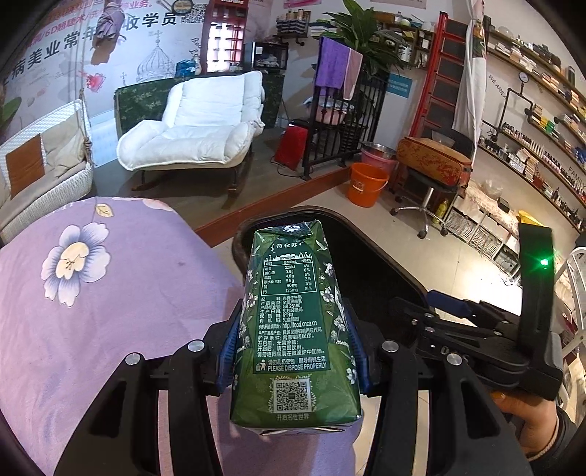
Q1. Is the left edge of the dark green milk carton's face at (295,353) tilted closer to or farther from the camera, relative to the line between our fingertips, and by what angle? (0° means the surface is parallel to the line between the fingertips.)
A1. 6° farther

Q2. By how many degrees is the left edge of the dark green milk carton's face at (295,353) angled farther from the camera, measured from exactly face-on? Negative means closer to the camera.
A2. 5

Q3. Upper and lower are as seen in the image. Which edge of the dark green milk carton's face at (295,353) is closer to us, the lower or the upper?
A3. lower

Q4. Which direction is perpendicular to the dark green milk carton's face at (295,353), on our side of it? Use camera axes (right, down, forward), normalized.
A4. x=-0.09, y=-0.76, z=-0.64

